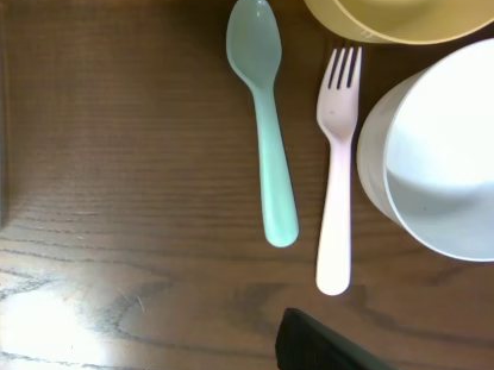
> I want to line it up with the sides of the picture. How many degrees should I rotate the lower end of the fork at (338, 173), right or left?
Turn it right by 2 deg.
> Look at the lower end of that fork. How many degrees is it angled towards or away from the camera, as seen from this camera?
Away from the camera by 7 deg.
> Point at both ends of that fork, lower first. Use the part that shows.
(333, 295) and (342, 48)
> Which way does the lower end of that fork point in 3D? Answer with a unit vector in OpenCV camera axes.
x=0.00, y=0.99, z=0.14
